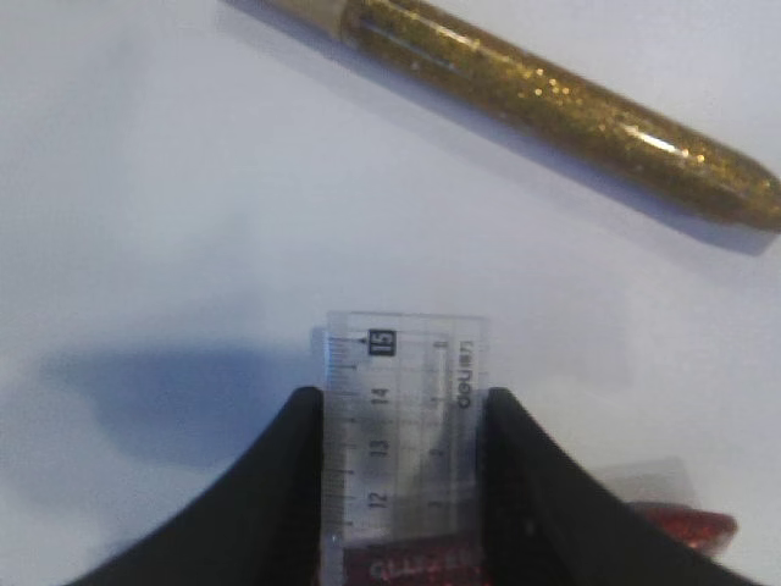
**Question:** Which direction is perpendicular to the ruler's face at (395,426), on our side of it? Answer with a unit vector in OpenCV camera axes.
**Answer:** [-0.04, 0.16, -0.99]

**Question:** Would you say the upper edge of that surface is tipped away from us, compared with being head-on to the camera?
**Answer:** no

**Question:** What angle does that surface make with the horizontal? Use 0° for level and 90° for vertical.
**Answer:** 8 degrees

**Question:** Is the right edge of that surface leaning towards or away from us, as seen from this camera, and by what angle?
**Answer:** 2 degrees towards us

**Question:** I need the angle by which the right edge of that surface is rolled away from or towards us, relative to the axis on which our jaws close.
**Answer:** 2 degrees towards us

